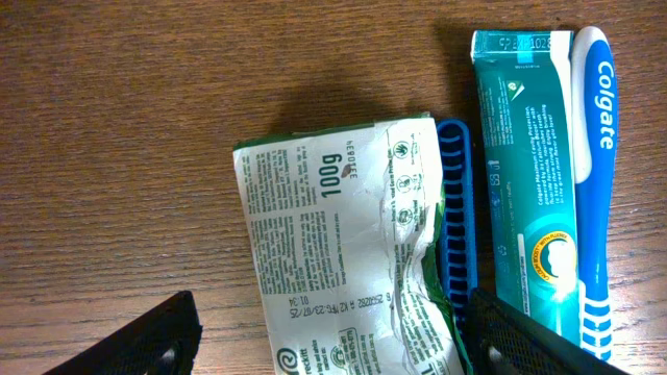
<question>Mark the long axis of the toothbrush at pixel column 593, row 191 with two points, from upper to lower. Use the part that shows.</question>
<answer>column 594, row 25 and column 592, row 357</answer>
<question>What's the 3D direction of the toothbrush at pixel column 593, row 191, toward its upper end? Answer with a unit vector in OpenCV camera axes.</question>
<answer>[-0.05, -1.00, -0.06]</answer>
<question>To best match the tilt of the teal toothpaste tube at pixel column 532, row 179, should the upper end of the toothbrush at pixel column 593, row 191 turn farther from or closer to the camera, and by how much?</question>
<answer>Turn it 6 degrees farther from the camera.</answer>
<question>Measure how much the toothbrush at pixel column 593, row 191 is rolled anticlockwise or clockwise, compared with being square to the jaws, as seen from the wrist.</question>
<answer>4 degrees anticlockwise.</answer>
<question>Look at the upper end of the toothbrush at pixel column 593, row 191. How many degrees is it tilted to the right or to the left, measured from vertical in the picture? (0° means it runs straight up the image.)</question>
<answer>0 degrees.</answer>
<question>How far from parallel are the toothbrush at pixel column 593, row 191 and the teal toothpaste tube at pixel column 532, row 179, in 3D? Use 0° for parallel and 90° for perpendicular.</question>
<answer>7 degrees.</answer>
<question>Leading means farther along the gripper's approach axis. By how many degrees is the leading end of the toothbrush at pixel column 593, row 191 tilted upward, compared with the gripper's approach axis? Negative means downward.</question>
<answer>68</answer>
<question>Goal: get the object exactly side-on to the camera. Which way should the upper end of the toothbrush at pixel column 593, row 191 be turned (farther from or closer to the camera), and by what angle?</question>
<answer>Turn it 6 degrees farther from the camera.</answer>
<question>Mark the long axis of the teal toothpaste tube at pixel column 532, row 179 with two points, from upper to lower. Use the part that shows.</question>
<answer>column 520, row 18 and column 541, row 340</answer>
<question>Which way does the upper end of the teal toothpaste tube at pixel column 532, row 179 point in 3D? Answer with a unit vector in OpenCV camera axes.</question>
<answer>[-0.04, -1.00, 0.05]</answer>
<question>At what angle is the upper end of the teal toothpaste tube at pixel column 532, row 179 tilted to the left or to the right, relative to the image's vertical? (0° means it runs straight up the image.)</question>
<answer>4 degrees to the left.</answer>
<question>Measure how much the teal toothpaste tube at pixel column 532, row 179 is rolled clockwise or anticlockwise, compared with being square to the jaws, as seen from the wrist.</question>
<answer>3 degrees anticlockwise.</answer>
